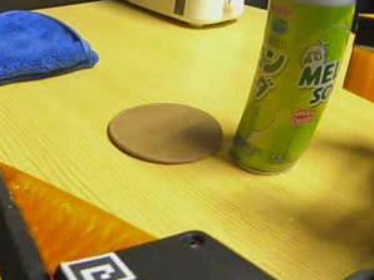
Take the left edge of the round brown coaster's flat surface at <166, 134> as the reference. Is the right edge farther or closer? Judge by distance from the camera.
Farther.
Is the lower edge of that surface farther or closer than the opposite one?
Closer.
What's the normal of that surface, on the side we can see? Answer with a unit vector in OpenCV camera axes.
x=0.20, y=-0.84, z=-0.51
